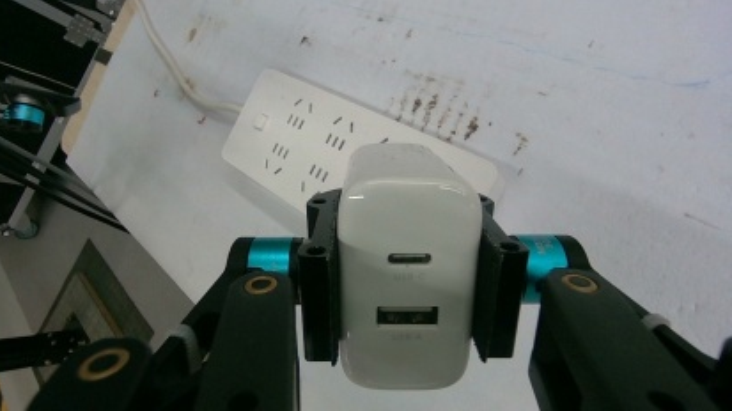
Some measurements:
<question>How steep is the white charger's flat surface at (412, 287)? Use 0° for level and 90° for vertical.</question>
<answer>37°</answer>
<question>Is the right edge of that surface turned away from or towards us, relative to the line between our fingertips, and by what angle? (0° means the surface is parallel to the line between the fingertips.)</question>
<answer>towards us by 2°</answer>
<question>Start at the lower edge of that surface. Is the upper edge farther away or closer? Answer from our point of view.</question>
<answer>closer</answer>
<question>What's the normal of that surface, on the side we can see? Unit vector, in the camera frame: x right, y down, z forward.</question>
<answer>x=0.00, y=0.26, z=-0.96</answer>
